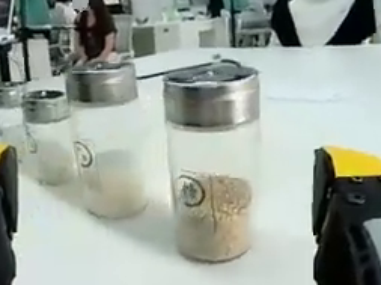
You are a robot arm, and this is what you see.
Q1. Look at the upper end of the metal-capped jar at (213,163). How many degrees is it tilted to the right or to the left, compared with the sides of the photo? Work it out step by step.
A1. Ends: upper (207,63); lower (215,261)
Result: 2° left

